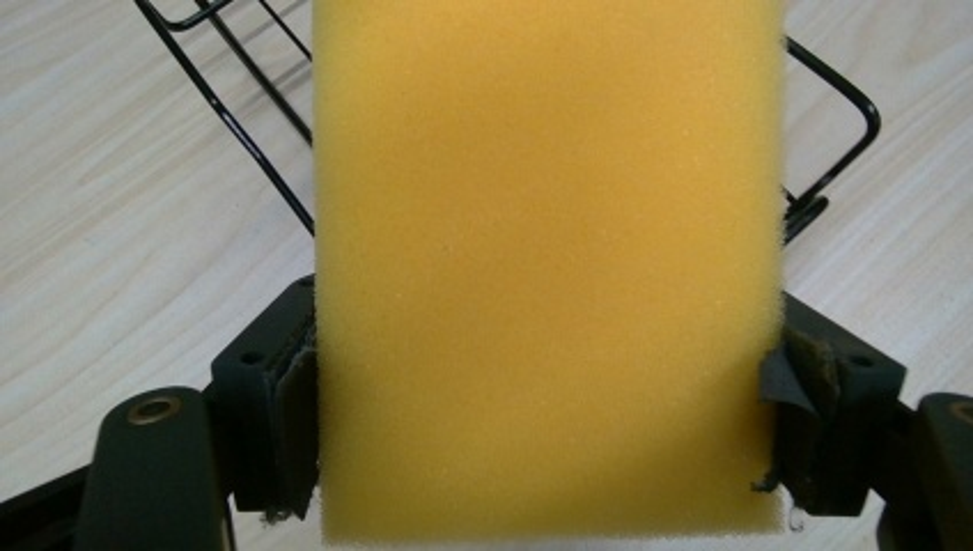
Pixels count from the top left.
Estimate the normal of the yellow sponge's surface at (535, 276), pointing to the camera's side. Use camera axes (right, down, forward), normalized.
x=0.01, y=0.07, z=-1.00
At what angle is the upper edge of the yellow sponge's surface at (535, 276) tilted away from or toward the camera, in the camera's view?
toward by 4°
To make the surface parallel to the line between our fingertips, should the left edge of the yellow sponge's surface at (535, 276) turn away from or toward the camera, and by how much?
turn it away from the camera by 1°
